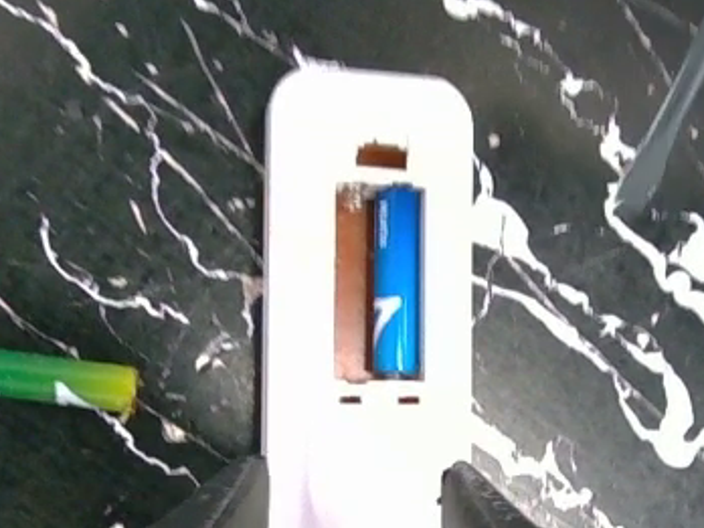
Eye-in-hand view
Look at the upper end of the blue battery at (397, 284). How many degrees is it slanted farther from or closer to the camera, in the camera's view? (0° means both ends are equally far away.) Farther from the camera by 8°
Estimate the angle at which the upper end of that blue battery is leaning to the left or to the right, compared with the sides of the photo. 0°
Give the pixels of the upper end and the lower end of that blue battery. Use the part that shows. (397, 187) and (398, 379)
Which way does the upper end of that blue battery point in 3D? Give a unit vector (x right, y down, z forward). x=0.00, y=-0.99, z=0.17
